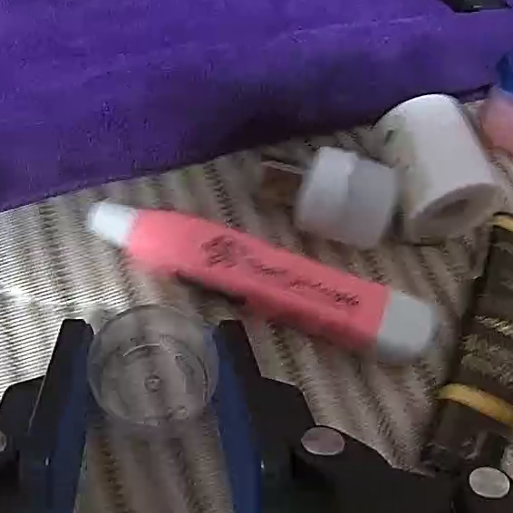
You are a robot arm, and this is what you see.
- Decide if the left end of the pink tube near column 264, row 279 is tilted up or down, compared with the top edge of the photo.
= up
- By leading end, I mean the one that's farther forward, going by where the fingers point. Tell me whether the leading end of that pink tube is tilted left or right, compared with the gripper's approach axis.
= left
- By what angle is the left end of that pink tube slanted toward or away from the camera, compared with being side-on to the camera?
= 0°
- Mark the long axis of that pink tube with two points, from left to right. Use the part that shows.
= column 89, row 212 and column 440, row 342
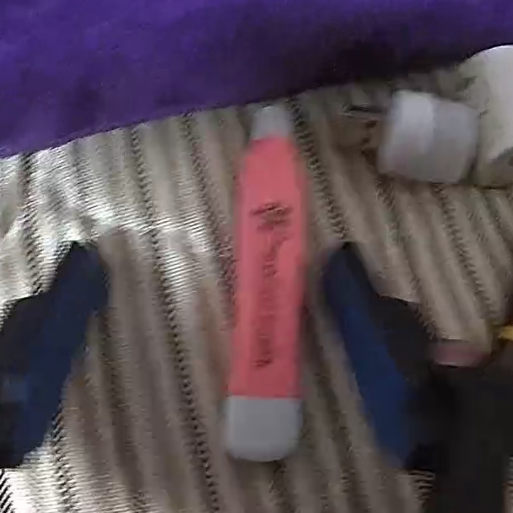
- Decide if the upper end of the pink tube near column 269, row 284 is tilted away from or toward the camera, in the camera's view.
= away from the camera
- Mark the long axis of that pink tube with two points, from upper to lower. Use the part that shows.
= column 271, row 105 and column 261, row 462
